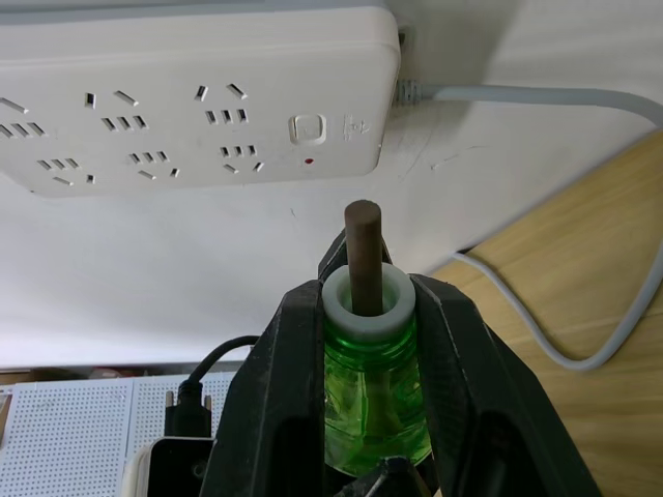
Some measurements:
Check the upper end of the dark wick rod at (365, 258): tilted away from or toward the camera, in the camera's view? Toward the camera
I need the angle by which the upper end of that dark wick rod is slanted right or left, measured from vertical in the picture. 2 degrees left
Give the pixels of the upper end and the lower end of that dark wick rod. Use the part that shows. (362, 200) and (367, 316)
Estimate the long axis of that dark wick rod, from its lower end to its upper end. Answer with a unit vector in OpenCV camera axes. x=-0.08, y=-0.81, z=-0.58
